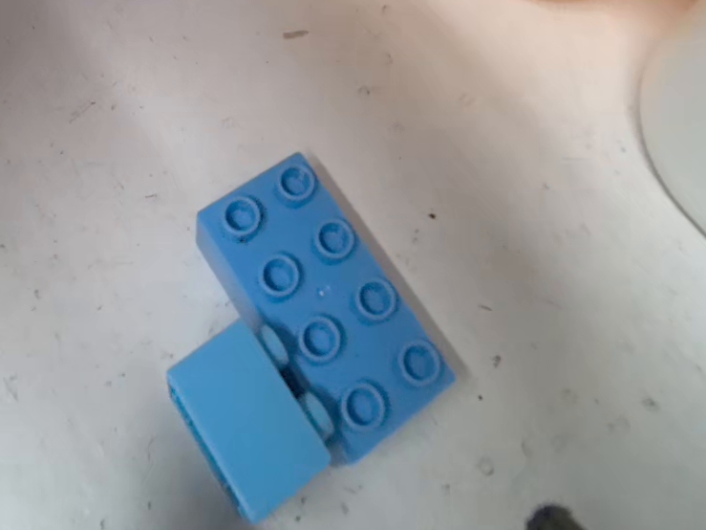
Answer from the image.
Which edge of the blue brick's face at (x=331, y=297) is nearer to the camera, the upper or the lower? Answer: Lower
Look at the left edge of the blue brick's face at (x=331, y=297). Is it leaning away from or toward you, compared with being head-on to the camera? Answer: Toward
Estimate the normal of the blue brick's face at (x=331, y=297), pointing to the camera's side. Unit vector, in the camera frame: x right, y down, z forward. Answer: (0.25, -0.30, -0.92)
